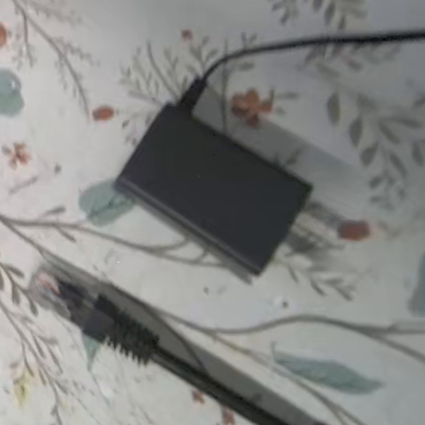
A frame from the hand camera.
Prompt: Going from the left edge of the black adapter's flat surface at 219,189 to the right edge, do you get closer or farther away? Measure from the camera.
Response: Farther away

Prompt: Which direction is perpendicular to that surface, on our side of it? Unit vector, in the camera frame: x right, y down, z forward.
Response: x=0.18, y=-0.07, z=-0.98

